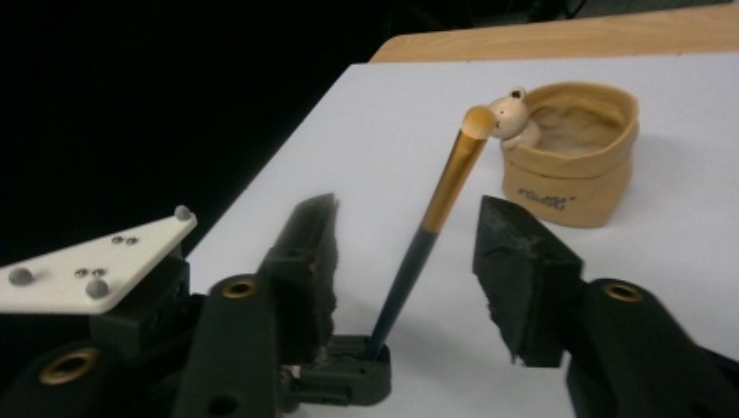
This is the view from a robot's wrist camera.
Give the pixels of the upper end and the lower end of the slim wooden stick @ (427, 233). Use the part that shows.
(486, 106) and (367, 360)
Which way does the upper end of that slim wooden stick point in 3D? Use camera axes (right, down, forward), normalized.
(0.27, -0.79, -0.56)
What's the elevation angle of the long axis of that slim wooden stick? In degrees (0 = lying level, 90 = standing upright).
47°
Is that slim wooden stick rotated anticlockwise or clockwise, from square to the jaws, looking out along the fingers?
clockwise
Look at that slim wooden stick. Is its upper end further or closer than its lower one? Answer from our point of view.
closer
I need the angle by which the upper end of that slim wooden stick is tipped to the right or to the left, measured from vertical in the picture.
right by 25°
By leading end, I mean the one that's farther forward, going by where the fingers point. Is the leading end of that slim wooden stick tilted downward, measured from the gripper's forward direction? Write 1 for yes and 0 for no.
1
